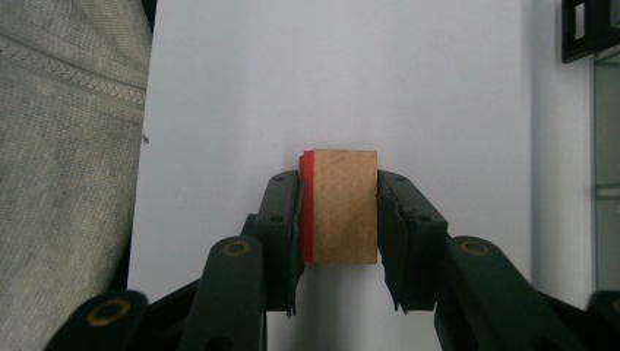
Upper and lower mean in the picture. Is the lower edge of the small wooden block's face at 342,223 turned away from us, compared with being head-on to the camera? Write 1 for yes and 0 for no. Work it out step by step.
Normal (right, down, forward): x=0.06, y=0.12, z=-0.99
Result: 1
